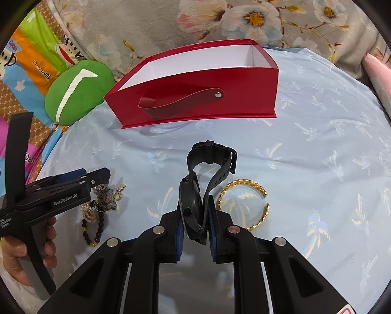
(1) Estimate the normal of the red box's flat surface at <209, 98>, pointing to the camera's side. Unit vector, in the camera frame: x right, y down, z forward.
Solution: (-0.16, 0.81, -0.56)
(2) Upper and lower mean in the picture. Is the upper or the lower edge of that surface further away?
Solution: lower
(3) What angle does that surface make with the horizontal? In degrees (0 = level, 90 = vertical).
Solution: 87°
